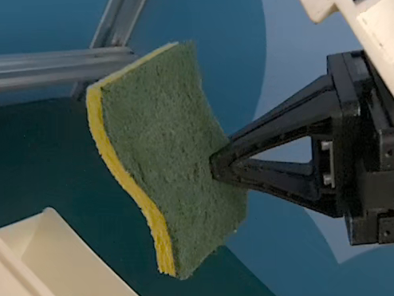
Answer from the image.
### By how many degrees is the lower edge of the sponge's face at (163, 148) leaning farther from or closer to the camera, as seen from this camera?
5° closer

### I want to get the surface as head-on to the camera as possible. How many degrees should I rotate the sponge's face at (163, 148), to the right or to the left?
Turn it 41° left

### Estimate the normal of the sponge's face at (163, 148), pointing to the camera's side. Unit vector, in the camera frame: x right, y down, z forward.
x=0.70, y=-0.06, z=-0.71

